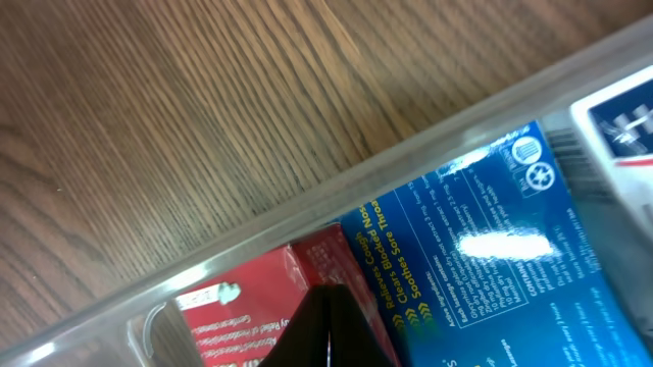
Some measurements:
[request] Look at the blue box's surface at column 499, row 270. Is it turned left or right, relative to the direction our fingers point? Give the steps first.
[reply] Normal (right, down, forward): [-0.15, 0.01, -0.99]
Fingers: [0.00, -0.42, 0.91]
Result: left
